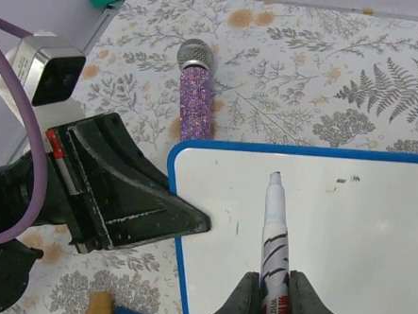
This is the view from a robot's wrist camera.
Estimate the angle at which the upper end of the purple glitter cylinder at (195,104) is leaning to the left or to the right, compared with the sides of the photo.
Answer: Left by 3 degrees
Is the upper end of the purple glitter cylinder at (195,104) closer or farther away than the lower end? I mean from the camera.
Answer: Farther away
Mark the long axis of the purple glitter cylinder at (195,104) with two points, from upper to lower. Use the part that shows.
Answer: (193,66) and (197,140)
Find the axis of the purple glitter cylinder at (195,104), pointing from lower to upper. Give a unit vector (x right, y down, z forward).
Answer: (-0.04, -0.88, 0.48)
